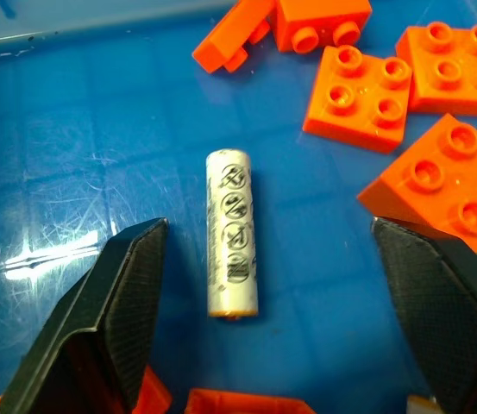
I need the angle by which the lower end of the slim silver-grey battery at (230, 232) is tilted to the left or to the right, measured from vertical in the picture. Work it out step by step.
Ends: lower (235, 317); upper (225, 149)
Result: to the right by 3°
